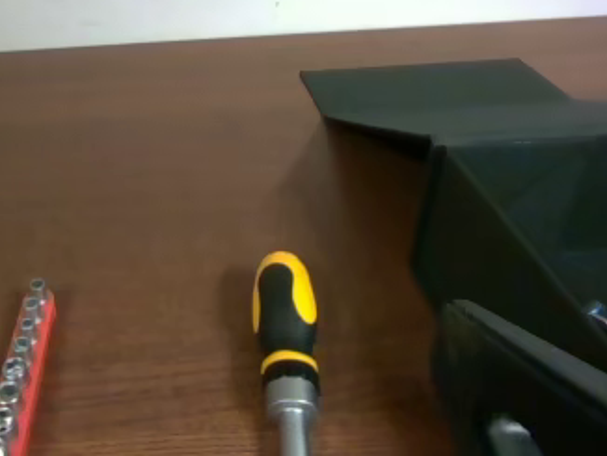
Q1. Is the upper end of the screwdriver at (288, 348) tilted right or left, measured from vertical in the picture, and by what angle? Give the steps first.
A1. Ends: upper (279, 251); lower (298, 455)
Result: 5 deg left.

